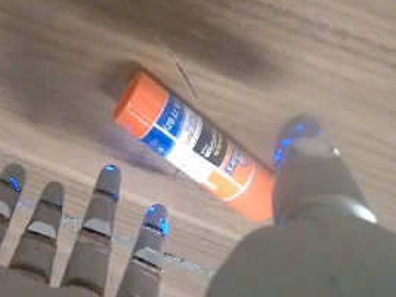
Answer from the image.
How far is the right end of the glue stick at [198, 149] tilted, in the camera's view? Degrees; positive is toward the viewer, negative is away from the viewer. -26
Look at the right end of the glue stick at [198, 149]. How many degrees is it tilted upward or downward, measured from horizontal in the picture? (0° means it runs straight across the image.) 38 degrees down
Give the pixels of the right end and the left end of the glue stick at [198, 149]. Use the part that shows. [276, 210] and [124, 91]
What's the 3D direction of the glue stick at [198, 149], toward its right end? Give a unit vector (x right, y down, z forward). [0.73, 0.55, 0.40]
